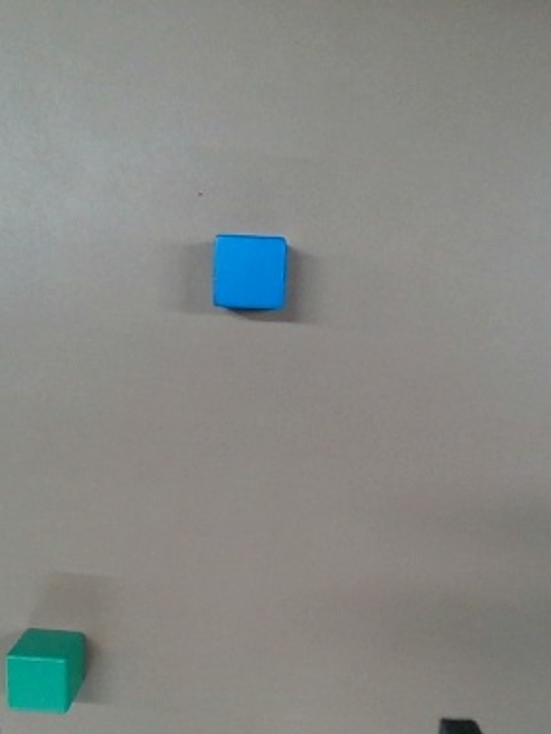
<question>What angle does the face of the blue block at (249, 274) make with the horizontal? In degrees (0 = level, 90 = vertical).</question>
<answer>3 degrees</answer>
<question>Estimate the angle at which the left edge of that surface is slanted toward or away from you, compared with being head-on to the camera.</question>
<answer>0 degrees</answer>
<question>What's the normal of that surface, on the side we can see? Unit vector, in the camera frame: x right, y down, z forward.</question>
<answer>[0.03, 0.13, -0.99]</answer>
